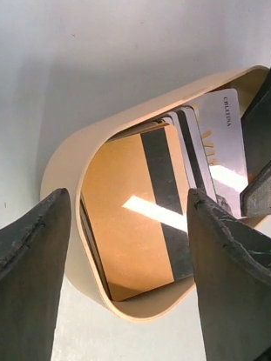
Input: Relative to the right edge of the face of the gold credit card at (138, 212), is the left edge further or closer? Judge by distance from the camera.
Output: closer
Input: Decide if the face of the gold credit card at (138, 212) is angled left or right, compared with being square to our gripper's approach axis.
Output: right
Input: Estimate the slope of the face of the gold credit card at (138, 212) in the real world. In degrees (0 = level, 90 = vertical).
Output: 23°
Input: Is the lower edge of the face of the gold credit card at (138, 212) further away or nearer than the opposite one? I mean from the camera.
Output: further away
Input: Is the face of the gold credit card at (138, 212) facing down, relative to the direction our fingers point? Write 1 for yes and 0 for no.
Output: 0
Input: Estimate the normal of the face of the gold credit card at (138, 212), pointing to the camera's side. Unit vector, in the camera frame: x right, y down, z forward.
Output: x=0.33, y=0.22, z=-0.92
